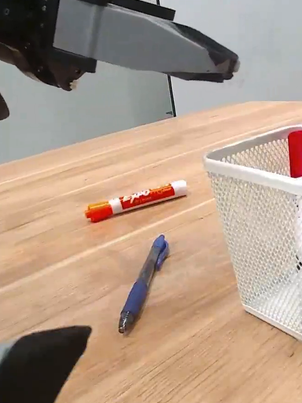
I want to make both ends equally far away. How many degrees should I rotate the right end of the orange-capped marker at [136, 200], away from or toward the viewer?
turn it toward the viewer by 13°
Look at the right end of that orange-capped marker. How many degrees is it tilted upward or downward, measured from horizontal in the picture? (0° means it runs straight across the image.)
upward by 16°
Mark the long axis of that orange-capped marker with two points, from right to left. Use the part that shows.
[187, 186] and [85, 215]
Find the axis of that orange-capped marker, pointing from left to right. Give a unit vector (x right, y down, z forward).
[0.93, -0.27, 0.25]
